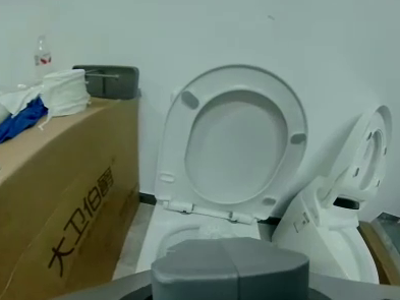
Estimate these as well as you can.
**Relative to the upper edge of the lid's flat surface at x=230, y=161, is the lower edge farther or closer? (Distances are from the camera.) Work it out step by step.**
Normal (right, down, forward): [-0.06, 0.32, -0.95]
Result: Farther

